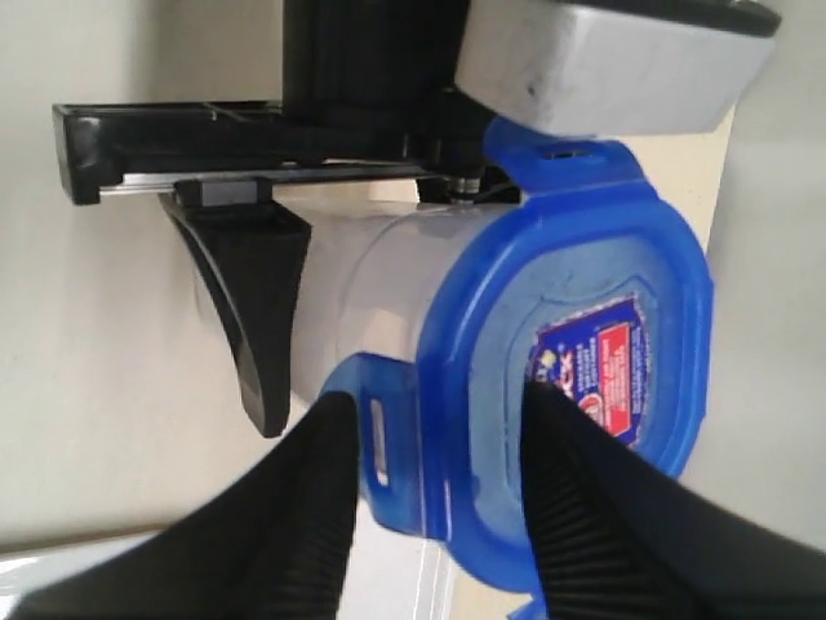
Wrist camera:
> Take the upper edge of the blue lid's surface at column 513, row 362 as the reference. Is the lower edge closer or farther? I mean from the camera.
Farther
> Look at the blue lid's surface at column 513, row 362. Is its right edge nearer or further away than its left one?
Further away
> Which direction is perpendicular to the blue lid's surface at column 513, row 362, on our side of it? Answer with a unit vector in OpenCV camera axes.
[0.60, 0.17, -0.78]
